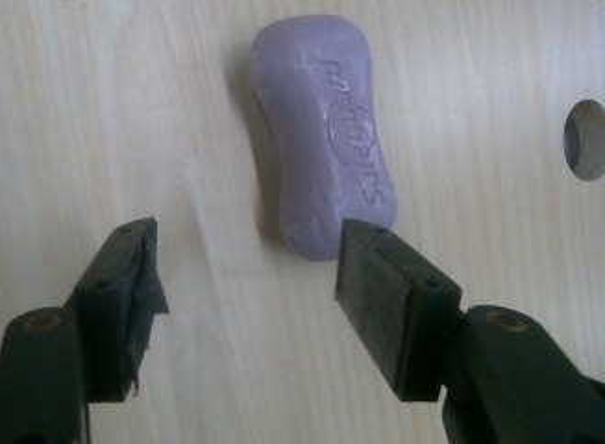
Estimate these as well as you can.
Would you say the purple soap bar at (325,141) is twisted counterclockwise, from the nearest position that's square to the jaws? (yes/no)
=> yes
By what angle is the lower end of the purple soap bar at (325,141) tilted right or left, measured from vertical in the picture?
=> right by 9 degrees
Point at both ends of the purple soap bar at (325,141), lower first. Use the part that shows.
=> (343,258) and (306,14)
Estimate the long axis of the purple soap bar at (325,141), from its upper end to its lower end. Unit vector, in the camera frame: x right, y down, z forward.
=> x=0.15, y=0.98, z=0.10
